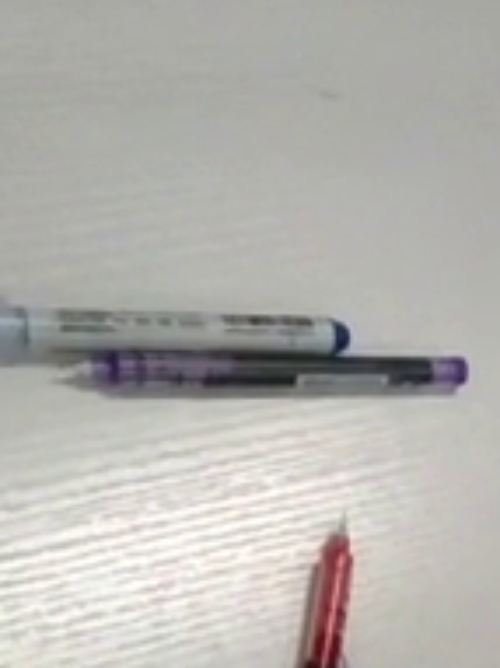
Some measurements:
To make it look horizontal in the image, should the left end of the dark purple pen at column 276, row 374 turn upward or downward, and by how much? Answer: turn it down by 1°
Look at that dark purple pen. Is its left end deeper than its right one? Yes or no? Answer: no
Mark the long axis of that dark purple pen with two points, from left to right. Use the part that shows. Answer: column 71, row 371 and column 466, row 378
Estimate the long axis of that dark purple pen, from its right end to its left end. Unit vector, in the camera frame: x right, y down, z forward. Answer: (-0.93, -0.01, -0.37)
